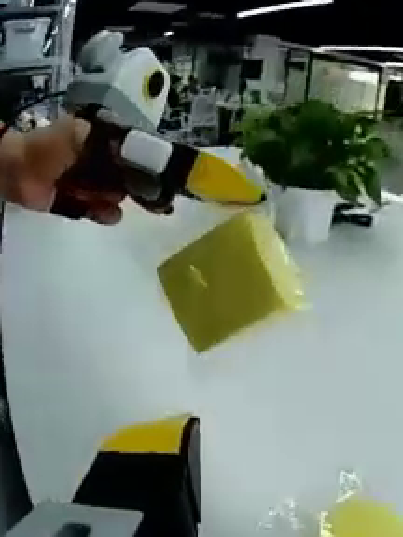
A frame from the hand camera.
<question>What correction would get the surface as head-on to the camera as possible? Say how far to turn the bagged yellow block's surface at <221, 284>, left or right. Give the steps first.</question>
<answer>Normal (right, down, forward): [-0.53, 0.01, -0.85]
Result: turn it 29° right</answer>
